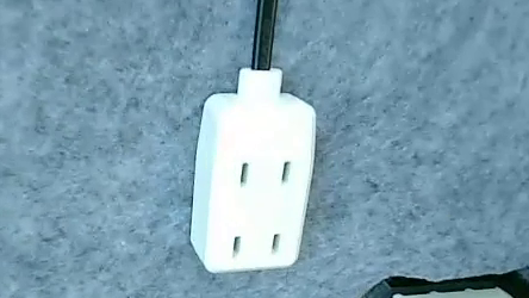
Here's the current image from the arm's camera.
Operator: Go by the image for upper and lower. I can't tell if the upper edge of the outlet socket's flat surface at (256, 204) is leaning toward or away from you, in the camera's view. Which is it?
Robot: toward
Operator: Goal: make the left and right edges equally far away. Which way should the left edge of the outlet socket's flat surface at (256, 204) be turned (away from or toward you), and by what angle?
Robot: turn it away from me by 18°
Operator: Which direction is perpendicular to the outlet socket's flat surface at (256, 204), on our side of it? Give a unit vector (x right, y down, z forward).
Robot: [0.30, 0.30, -0.90]
